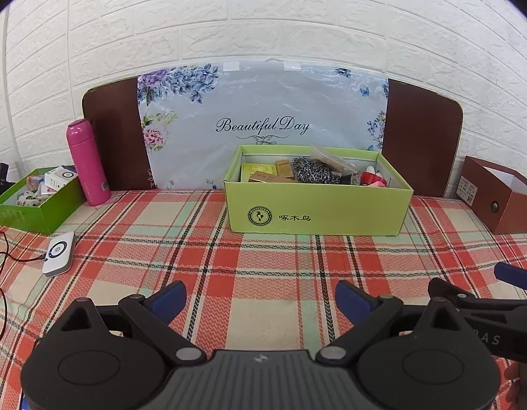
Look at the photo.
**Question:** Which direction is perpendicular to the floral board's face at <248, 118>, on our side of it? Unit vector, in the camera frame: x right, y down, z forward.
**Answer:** (-0.03, 0.51, -0.86)

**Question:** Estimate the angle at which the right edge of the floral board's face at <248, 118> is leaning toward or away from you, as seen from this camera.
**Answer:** Toward by 5°.

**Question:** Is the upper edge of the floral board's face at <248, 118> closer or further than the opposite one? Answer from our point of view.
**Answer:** Closer.

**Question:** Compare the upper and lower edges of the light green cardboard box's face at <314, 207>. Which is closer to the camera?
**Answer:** Upper.

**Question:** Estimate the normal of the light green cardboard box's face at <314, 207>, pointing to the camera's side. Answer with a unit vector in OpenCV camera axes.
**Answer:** (-0.05, 0.56, -0.83)

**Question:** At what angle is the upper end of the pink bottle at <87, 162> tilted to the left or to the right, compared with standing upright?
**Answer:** Left by 1°.

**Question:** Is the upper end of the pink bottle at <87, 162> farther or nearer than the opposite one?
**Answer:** Nearer.

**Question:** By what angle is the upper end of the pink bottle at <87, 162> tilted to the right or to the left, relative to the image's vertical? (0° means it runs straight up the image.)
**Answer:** Left by 17°.

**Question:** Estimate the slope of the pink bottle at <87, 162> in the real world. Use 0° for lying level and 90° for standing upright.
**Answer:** 89°.

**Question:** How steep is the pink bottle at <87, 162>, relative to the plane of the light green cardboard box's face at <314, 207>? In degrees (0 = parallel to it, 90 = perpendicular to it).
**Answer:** 0°.

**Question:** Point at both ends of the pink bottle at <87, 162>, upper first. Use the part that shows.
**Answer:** <76, 120> and <102, 204>

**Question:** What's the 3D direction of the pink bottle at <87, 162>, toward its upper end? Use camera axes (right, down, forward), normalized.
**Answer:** (0.01, -0.83, -0.56)

